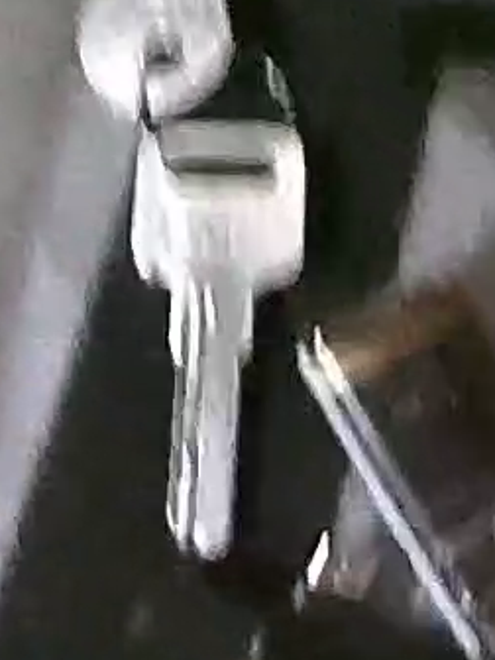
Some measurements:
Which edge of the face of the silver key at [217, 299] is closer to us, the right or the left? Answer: right
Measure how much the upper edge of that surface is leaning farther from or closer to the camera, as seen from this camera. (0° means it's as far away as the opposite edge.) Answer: 5° farther
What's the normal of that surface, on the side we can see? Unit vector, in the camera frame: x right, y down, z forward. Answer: (-0.20, -0.06, -0.98)
